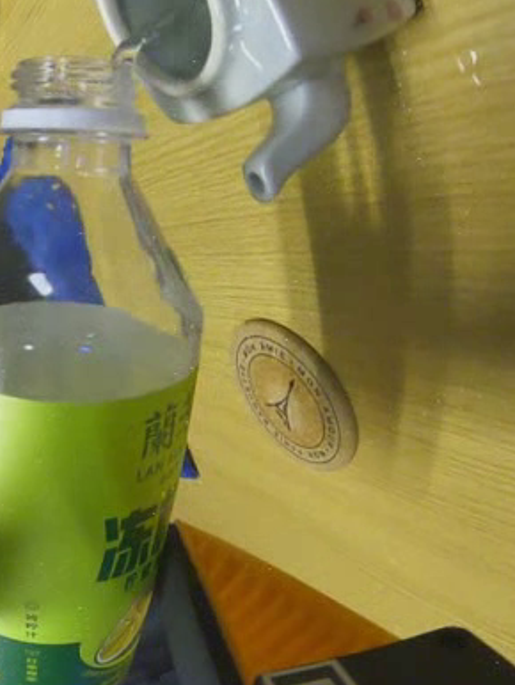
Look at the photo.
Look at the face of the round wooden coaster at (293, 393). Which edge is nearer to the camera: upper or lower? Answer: Upper.
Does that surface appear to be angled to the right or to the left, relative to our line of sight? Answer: Left.
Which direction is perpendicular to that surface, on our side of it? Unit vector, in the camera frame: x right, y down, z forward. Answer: [-0.72, 0.50, -0.48]
